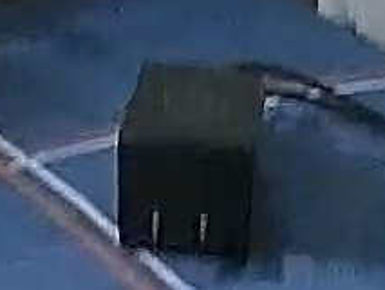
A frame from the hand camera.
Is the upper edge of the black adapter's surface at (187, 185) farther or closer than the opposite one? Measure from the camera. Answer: Closer
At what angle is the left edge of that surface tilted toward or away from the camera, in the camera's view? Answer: Away from the camera by 2°
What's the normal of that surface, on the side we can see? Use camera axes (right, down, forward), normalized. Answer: [-0.03, 0.35, -0.94]
